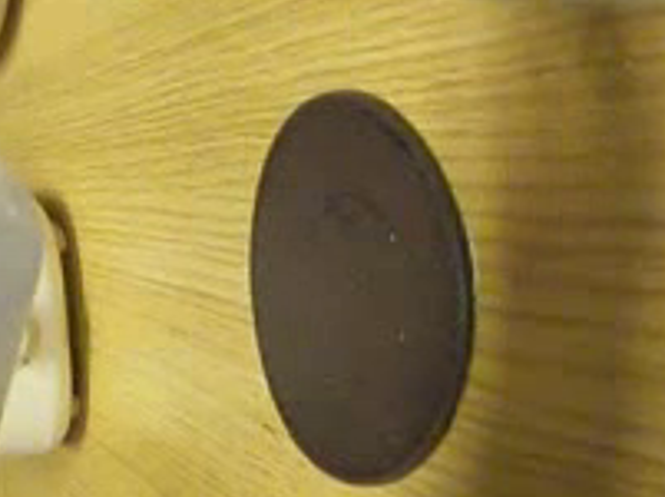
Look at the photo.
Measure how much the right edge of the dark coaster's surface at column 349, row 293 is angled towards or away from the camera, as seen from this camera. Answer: 57 degrees towards
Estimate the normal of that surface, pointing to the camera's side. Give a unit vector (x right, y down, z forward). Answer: [-0.84, 0.05, -0.54]
